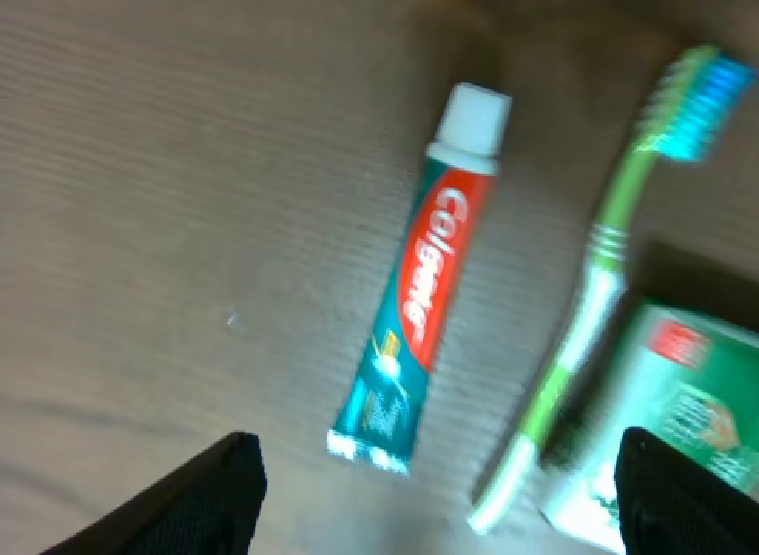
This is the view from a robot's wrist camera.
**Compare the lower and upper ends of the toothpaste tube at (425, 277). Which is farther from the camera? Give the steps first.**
Ends: upper (486, 89); lower (365, 464)
Axis, lower to upper (right, down, forward): [0.25, -0.88, -0.40]
Result: The lower end

